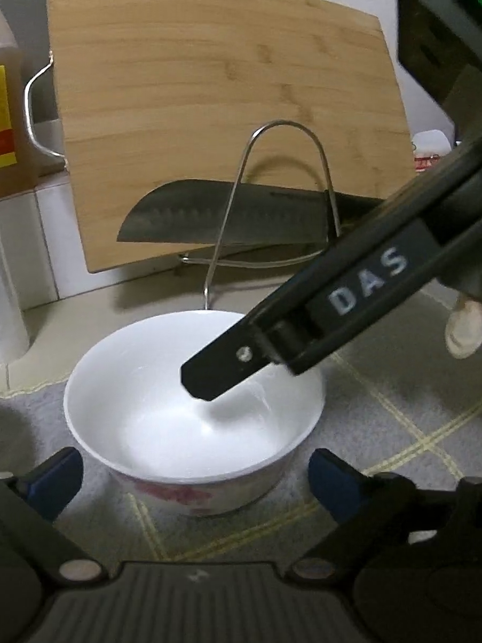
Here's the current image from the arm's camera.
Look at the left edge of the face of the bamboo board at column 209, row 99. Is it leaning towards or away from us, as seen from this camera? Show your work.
Normal (right, down, forward): (0.46, 0.15, -0.88)
Result: Towards.
